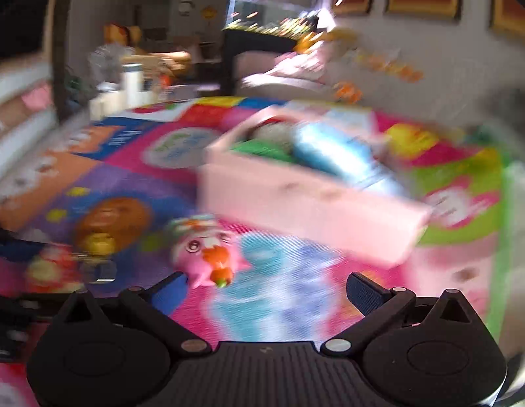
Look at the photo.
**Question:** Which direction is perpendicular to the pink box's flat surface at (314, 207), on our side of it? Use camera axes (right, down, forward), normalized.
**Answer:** [-0.27, 0.50, -0.82]

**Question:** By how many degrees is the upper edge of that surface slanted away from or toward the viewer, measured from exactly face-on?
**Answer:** toward by 31°

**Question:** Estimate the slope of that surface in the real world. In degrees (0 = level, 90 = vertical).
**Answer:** 87°

